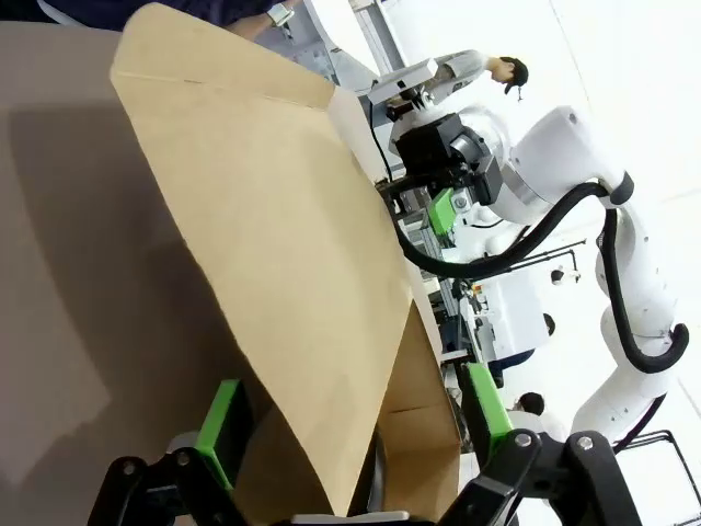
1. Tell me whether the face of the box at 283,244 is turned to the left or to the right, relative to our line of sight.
Right.
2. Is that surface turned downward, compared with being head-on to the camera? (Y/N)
N
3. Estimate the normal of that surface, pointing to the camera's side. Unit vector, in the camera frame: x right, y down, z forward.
[0.89, -0.32, -0.32]
